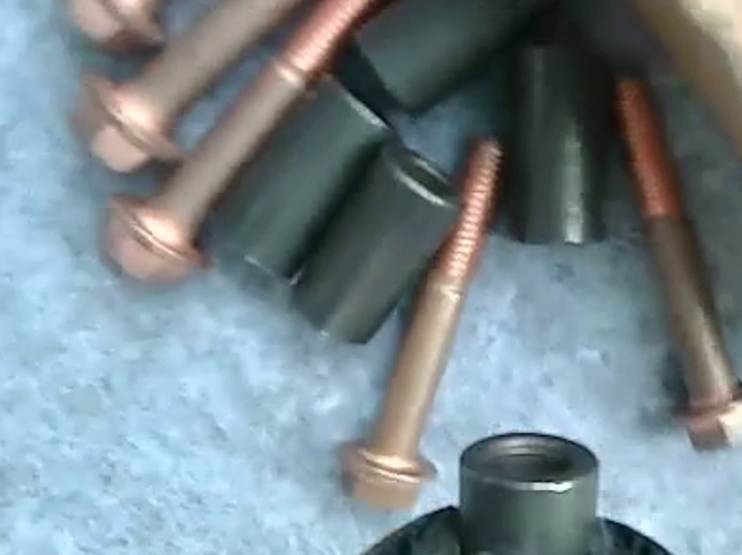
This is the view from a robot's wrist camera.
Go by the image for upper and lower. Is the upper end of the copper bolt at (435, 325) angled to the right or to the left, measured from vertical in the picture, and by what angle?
Right by 19 deg
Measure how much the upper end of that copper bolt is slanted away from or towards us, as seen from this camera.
Towards by 8 deg
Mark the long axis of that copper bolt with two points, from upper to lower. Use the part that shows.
(498, 143) and (371, 506)
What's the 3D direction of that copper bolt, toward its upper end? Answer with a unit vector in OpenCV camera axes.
(0.32, -0.94, -0.10)
